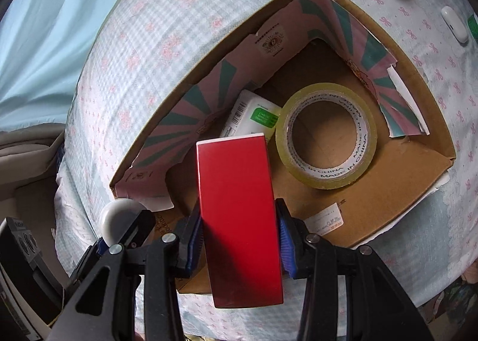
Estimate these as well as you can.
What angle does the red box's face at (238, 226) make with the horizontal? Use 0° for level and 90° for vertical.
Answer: 28°.
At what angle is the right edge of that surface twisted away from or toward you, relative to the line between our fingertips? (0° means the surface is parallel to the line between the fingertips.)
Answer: Toward by 4°.
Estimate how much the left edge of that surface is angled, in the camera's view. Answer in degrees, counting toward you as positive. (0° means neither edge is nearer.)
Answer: -4
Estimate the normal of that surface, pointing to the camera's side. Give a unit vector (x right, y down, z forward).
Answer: [-0.07, -0.11, -0.99]
